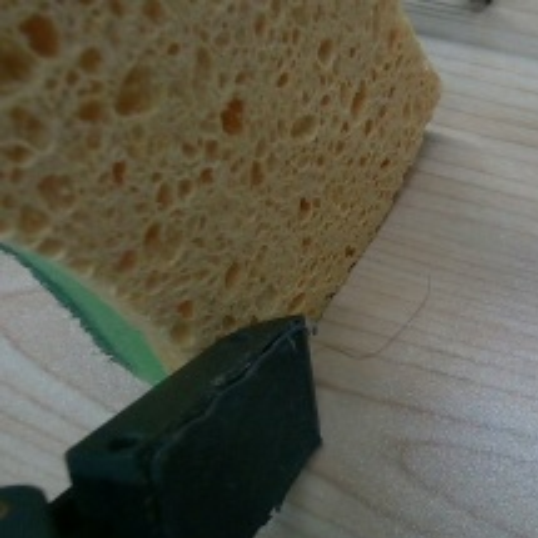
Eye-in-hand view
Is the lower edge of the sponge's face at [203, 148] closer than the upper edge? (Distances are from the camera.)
no
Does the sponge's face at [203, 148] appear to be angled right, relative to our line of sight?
yes
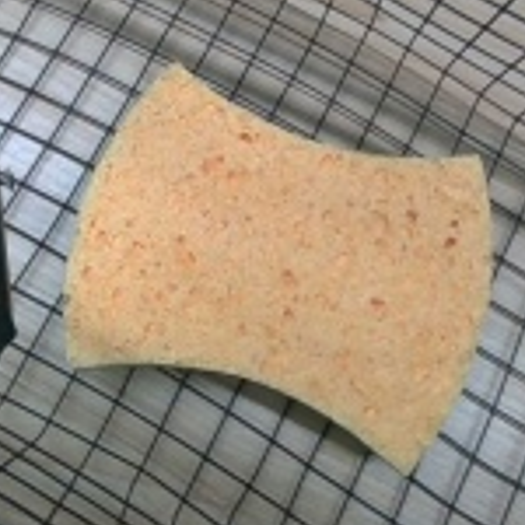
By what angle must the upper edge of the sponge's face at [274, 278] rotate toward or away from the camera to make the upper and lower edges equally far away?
turn it toward the camera by 8 deg
